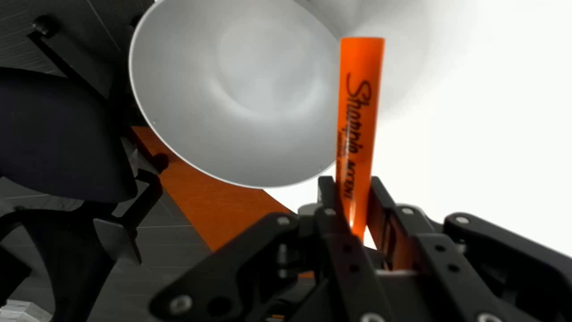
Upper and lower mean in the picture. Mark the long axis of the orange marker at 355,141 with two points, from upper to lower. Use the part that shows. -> 358,37 and 353,240
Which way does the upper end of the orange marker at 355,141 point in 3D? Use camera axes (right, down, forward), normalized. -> [-0.06, -0.92, -0.38]
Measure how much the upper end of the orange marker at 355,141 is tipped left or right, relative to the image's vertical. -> 1° right
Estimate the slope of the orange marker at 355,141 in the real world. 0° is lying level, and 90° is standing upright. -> 19°
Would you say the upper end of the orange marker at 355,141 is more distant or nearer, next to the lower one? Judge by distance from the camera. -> nearer
